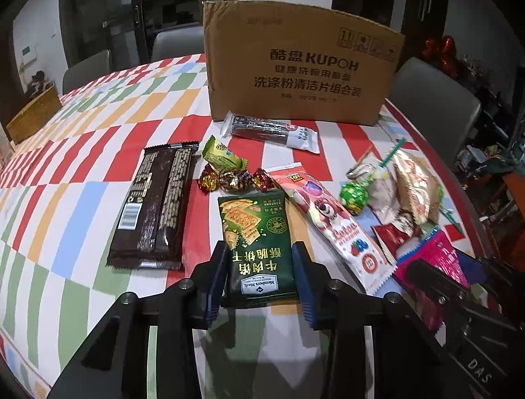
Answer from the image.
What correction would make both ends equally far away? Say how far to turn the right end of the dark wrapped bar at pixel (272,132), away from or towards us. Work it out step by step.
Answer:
Ends: right (321,144); left (223,123)
Axis, left to right (right, down, forward): x=0.96, y=0.25, z=-0.11
Result: Turn it 8° away from us.
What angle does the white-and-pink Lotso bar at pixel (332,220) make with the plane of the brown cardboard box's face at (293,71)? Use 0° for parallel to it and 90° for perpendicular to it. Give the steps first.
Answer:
Ends: lower (385,282); upper (275,160)
Axis, upper to lower (right, down, forward): x=0.55, y=0.69, z=-0.47
Other normal: x=0.09, y=0.83, z=-0.55
Result: 62°.
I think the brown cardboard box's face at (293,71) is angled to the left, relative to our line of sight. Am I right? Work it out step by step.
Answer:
Normal (right, down, forward): x=0.09, y=0.83, z=-0.55
Result: Nope.
